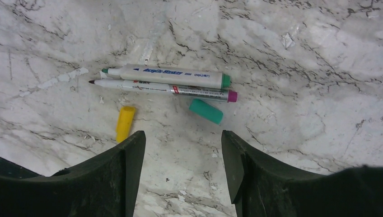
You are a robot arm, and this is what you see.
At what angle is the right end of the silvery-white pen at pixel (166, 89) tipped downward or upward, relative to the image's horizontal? 6 deg down
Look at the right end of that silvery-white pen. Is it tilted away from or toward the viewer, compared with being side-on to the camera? Toward
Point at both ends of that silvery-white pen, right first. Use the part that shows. (237, 97) and (89, 81)
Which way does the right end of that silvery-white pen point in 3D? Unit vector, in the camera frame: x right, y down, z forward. [0.99, 0.12, -0.13]
